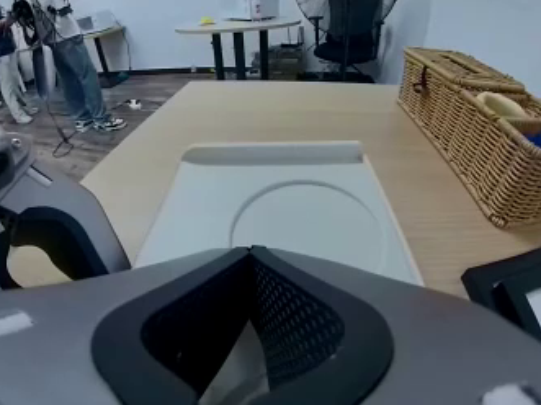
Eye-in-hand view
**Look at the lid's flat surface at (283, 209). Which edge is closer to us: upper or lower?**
Lower.

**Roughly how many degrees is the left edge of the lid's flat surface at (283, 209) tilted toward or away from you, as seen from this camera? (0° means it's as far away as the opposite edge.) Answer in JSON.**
{"direction": "away", "degrees": 1}

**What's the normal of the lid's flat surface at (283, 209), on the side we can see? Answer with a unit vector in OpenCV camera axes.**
(-0.05, -0.66, -0.75)

